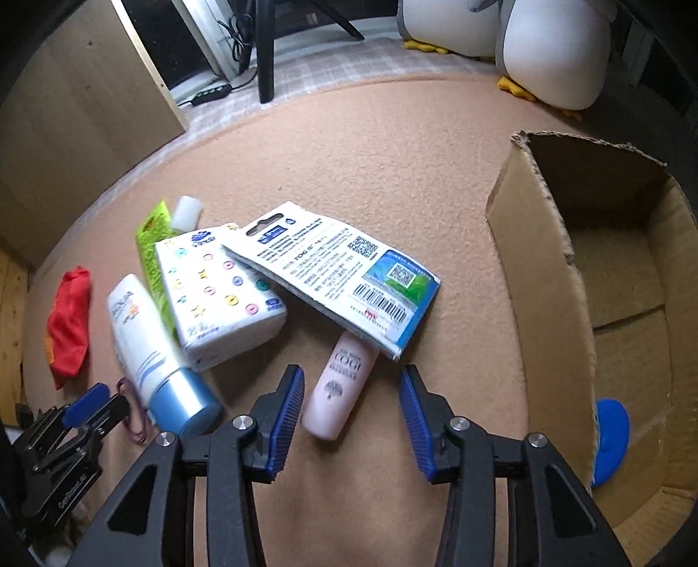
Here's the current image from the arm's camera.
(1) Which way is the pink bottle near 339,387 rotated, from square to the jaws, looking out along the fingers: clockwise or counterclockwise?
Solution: Clockwise.
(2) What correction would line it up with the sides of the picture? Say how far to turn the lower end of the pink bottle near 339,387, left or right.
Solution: Turn it right by 25 degrees.
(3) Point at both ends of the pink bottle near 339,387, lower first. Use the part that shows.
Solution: 315,437 and 361,338
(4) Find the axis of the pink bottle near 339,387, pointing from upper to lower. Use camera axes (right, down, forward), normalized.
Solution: x=-0.41, y=0.87, z=-0.25
